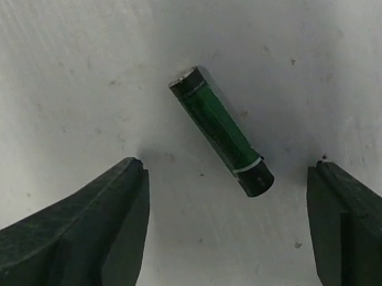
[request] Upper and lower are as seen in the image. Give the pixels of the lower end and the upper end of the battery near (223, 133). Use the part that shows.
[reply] (265, 191) and (181, 75)
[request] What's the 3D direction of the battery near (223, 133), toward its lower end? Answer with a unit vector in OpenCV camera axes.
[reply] x=0.58, y=0.76, z=0.29
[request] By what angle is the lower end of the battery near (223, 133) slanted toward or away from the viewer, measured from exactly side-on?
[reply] Away by 19°
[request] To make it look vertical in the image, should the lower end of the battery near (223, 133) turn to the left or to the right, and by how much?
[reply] Turn it left by 36°
